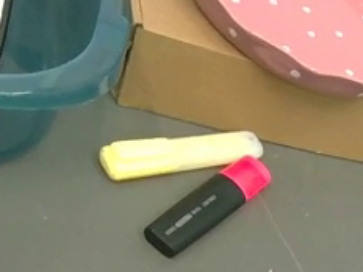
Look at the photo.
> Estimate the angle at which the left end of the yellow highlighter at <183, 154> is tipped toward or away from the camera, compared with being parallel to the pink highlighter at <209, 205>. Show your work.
Ends: left <101, 166>; right <261, 142>
Axis, right to left (right, down, forward): (-0.83, 0.13, -0.54)
Other ends: left <153, 247>; right <263, 164>
Other axis, right to left: (-0.65, 0.41, -0.64)
Result: 7 deg away.
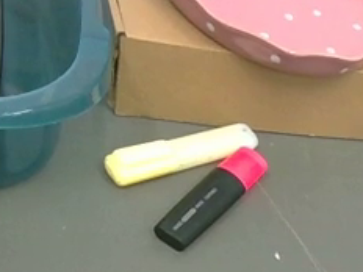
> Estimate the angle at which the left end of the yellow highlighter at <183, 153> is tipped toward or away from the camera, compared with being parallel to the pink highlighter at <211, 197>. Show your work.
Ends: left <106, 171>; right <256, 135>
Axis, right to left (right, down, forward): (-0.84, 0.21, -0.50)
Other ends: left <163, 242>; right <260, 153>
Other axis, right to left: (-0.61, 0.48, -0.63)
Result: 8 deg away.
